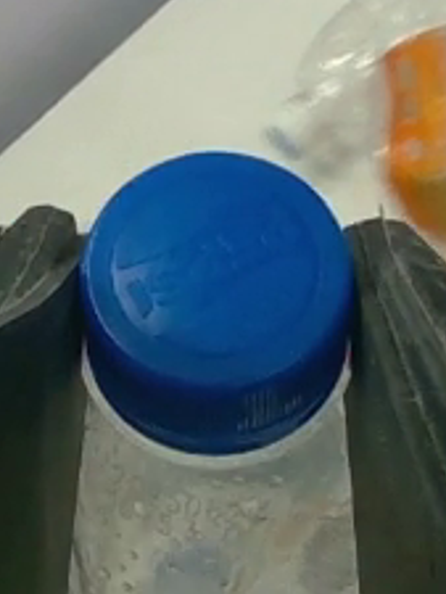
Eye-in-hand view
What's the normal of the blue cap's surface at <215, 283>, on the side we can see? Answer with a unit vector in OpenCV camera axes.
(-0.05, -0.43, -0.90)
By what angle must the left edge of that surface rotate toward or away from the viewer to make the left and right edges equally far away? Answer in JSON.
{"turn": "toward", "degrees": 3}
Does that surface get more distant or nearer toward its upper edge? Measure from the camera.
more distant
